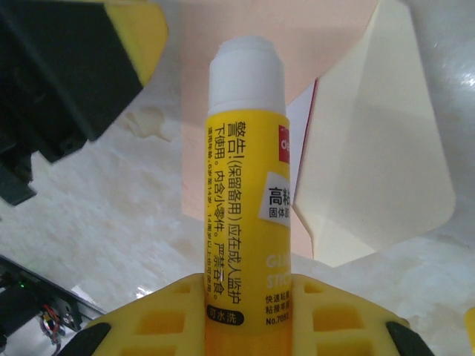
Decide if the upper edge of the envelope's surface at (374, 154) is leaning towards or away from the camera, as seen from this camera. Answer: Towards.
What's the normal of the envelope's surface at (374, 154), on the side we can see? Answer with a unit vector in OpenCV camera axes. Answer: x=-0.41, y=0.39, z=-0.82
